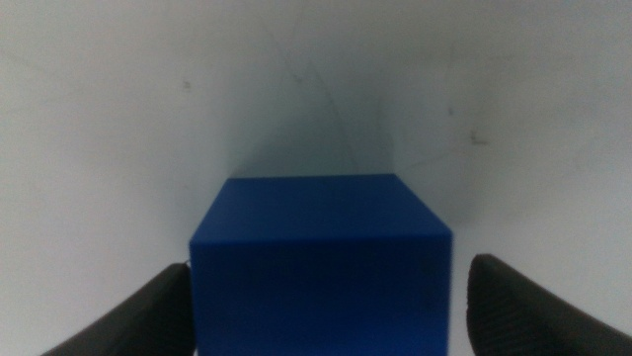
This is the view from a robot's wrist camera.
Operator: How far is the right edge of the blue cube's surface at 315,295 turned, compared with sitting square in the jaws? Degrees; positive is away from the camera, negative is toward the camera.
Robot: 4
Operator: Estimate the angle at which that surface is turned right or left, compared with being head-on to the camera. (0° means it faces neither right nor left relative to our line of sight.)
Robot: 4 deg right
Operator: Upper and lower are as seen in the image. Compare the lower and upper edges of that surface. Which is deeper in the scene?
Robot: lower
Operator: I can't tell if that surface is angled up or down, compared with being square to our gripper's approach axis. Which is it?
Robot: up
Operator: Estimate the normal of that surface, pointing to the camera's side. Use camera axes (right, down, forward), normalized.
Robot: (0.07, 0.20, -0.98)
